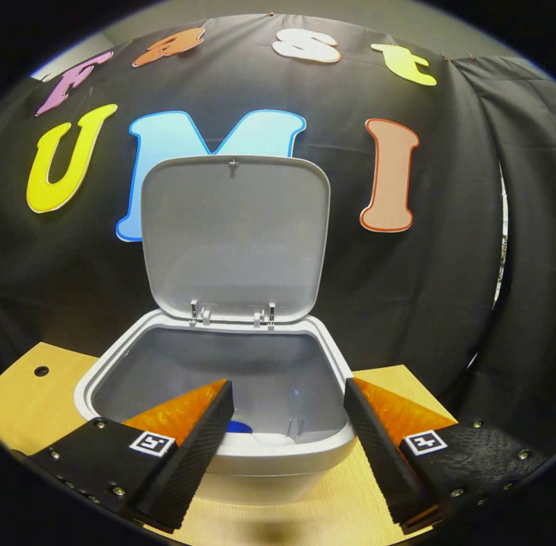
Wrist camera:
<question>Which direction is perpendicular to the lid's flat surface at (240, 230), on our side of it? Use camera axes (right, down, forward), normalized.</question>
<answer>x=0.00, y=0.36, z=-0.93</answer>
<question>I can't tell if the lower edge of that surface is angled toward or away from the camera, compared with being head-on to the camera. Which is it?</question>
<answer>away</answer>
